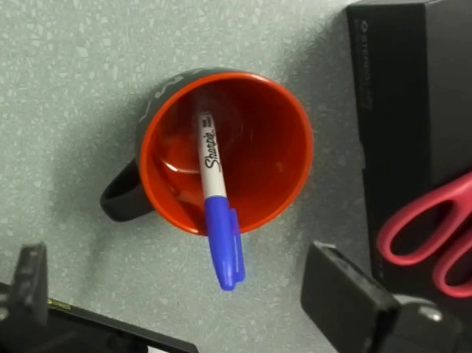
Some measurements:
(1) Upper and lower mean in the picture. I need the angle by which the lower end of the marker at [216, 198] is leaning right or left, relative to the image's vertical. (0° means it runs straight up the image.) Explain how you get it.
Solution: Ends: lower [232, 290]; upper [201, 107]
Result: 10 deg right.
